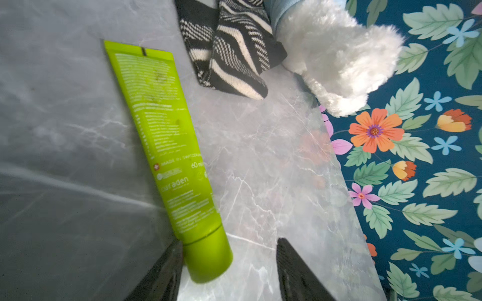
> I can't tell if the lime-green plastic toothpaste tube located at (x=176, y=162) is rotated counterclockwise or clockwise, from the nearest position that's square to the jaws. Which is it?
CCW
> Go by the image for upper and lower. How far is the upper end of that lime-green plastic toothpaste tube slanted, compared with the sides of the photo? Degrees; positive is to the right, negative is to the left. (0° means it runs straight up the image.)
-19
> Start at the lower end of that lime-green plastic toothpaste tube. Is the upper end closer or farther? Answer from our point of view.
farther
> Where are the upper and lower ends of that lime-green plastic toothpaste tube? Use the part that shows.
(x=133, y=37) and (x=217, y=277)
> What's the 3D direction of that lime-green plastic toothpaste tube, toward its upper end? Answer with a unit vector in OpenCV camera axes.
[-0.39, -0.91, 0.12]
